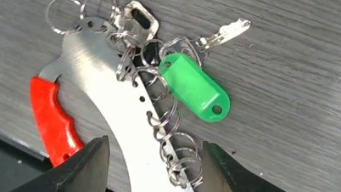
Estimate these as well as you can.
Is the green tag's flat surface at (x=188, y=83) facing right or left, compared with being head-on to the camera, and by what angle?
16 deg left
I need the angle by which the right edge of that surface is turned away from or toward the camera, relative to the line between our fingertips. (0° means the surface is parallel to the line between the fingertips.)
20 deg toward
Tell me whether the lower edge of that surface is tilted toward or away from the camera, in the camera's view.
away
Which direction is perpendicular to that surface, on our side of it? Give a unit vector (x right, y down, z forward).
(-0.32, 0.19, -0.93)
